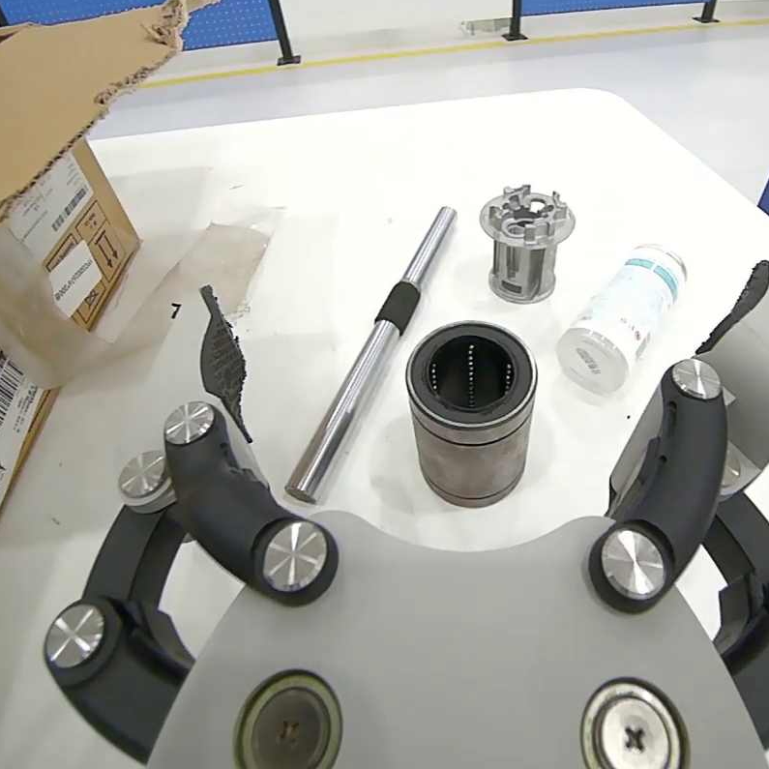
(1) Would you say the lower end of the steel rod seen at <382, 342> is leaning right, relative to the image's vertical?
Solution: no
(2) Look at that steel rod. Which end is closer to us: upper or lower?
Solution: lower
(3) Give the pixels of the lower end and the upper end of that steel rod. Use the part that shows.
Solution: <299, 500> and <451, 208>
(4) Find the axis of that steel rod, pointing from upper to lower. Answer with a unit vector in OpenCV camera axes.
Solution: (-0.37, 0.81, -0.46)
